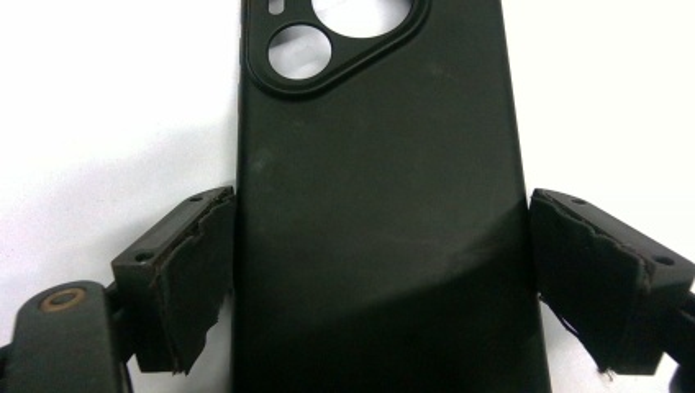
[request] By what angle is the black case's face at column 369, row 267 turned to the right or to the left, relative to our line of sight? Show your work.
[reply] Normal (right, down, forward): (-0.06, -0.05, -1.00)
Result: 0°
